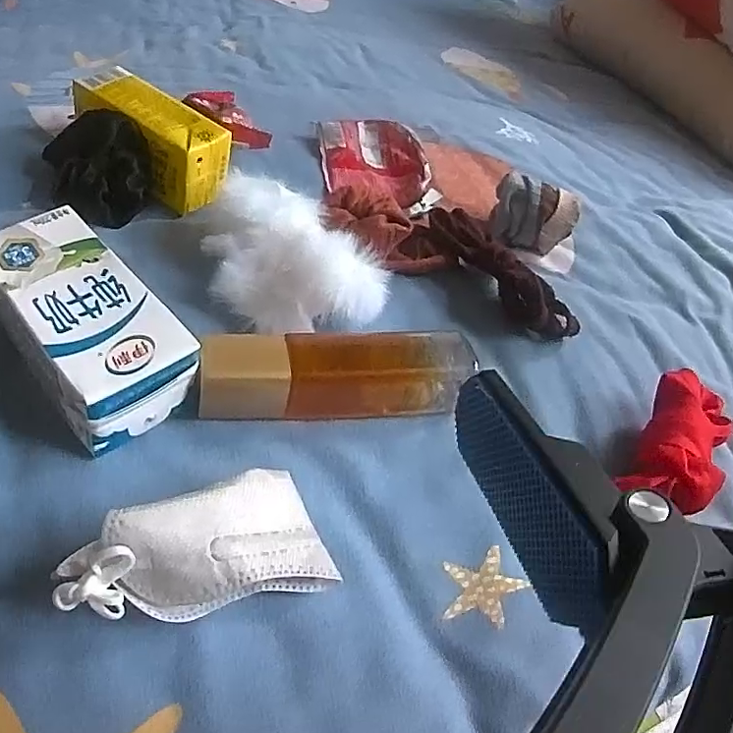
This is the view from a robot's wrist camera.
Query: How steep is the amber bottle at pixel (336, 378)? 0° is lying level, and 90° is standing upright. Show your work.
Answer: Ends: left (196, 377); right (475, 372)
Axis, right to left (right, down, forward): (-0.94, 0.01, -0.35)
Up: (0.26, -0.67, -0.70)
Result: 0 degrees.
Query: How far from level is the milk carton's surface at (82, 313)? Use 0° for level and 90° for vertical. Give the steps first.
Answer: Normal (right, down, forward): (0.22, -0.65, -0.73)
Up: (0.26, -0.67, -0.70)
Result: 3 degrees.
